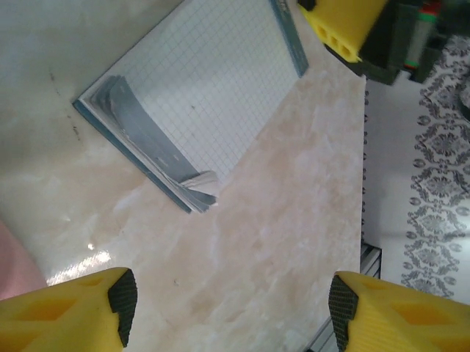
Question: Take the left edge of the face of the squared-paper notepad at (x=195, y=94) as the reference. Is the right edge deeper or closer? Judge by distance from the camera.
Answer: Deeper

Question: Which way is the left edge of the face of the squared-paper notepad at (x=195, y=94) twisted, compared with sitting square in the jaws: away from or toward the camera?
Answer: Toward the camera

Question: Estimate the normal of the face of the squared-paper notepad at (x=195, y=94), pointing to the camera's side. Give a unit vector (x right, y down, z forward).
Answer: (0.69, 0.19, -0.70)

